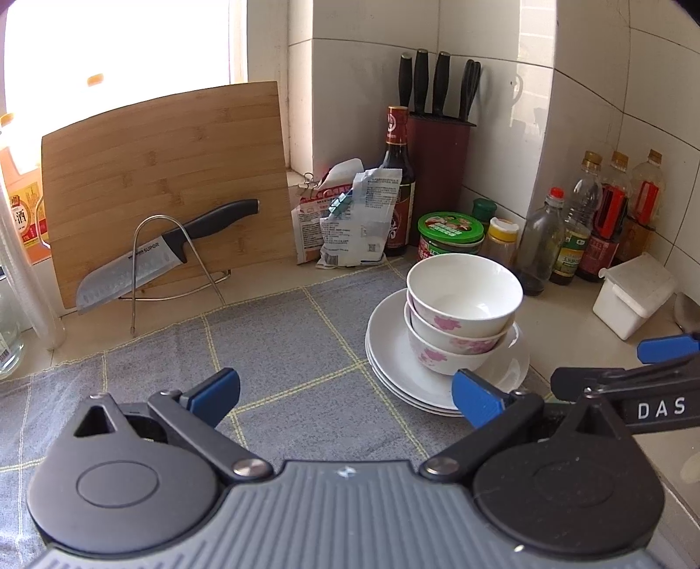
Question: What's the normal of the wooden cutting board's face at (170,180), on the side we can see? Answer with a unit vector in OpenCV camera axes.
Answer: x=0.38, y=0.20, z=-0.90

